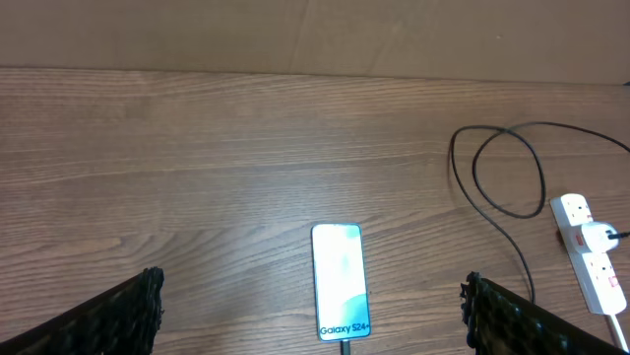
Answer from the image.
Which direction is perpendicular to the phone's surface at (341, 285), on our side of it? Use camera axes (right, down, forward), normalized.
[0.22, -0.30, -0.93]
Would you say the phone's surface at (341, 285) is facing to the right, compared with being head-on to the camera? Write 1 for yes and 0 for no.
1
